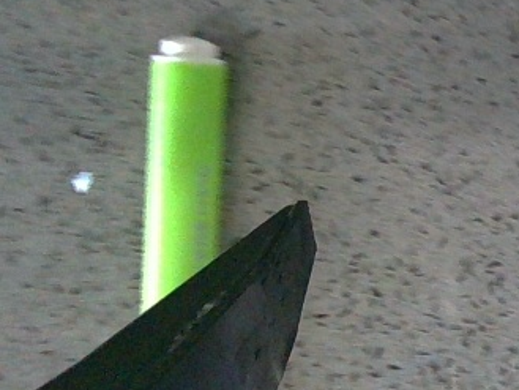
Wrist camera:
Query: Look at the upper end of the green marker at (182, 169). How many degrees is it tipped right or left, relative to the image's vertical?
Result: Right by 1°.
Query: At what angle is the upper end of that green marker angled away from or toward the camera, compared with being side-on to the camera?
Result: Toward by 8°.
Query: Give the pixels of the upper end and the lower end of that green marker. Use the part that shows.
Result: (185, 36) and (179, 307)
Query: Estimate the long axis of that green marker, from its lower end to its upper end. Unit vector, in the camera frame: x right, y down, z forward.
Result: (0.00, -0.99, -0.17)
